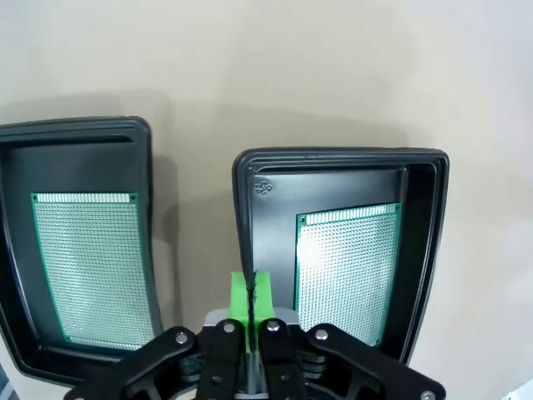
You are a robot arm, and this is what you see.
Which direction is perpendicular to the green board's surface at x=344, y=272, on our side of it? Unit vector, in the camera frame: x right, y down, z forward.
(0.19, 0.21, -0.96)
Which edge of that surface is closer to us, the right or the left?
Left.
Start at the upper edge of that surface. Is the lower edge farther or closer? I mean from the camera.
Farther.
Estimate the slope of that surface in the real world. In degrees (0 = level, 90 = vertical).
3°.
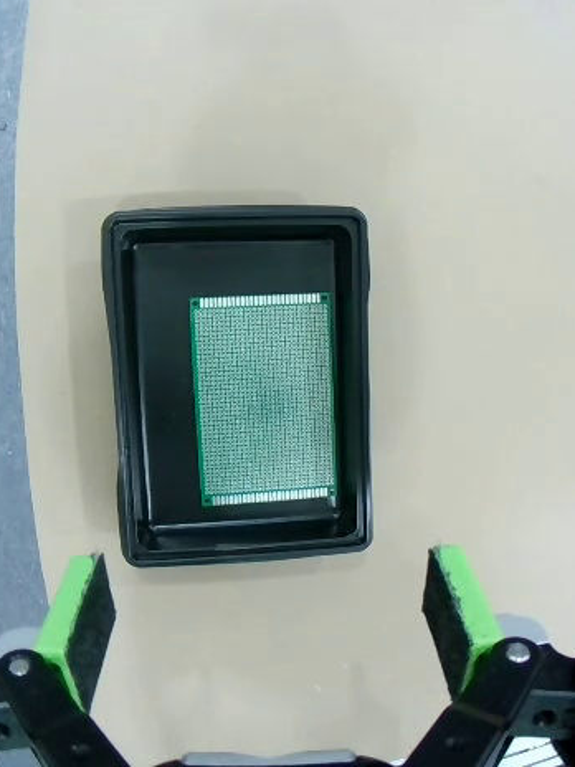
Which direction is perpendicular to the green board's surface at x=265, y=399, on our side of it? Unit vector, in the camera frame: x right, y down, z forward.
(0.15, 0.10, -0.98)
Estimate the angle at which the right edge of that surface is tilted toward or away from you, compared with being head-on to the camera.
7° away.
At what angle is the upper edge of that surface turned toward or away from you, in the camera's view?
7° toward.
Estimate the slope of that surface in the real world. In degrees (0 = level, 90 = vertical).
1°.
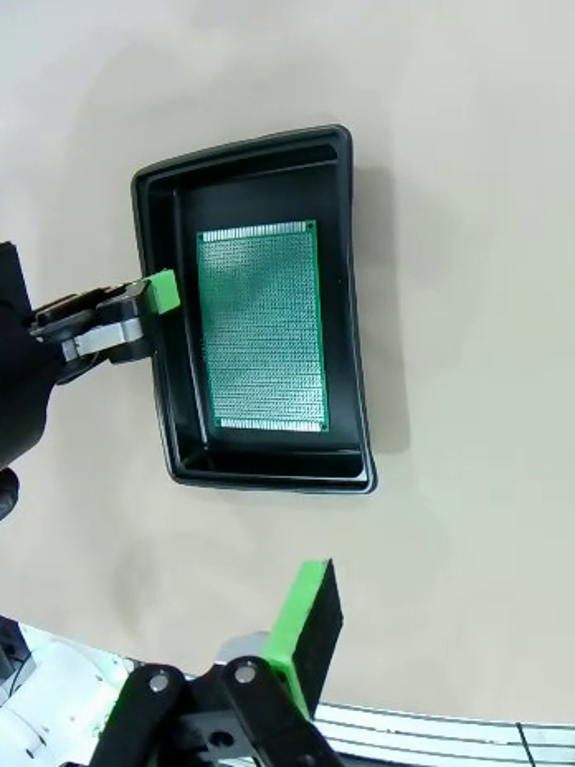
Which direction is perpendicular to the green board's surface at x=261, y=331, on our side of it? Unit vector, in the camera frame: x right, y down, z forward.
(-0.44, 0.24, -0.86)
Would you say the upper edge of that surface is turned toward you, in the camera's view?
Yes.
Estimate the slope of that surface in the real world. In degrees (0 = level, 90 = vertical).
0°.
